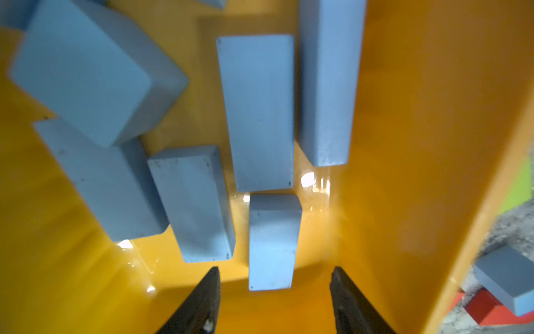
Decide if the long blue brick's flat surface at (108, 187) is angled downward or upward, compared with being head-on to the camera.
Down
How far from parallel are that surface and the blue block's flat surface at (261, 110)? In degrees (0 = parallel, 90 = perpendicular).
0 degrees
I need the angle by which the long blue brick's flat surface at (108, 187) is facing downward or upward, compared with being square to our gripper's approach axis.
0 degrees
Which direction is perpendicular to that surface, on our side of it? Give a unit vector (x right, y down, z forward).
(0.04, 0.43, -0.90)
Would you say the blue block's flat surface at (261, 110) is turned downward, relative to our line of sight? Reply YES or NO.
YES
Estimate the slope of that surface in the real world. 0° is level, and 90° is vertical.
1 degree
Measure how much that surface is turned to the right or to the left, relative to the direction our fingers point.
Right by 4 degrees
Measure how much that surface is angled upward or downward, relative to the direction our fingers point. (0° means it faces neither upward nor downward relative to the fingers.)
0 degrees
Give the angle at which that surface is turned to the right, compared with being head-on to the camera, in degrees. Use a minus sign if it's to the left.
1
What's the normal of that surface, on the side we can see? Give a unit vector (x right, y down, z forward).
(0.04, 0.43, -0.90)
